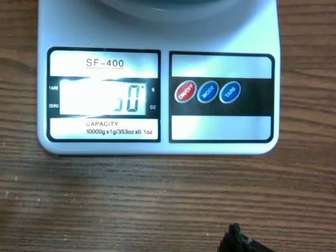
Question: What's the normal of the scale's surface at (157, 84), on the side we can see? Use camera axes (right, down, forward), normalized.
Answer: x=0.32, y=-0.08, z=-0.94

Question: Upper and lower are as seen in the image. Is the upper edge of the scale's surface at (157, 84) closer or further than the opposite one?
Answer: further

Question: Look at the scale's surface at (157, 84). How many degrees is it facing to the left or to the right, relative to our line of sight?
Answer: 17° right

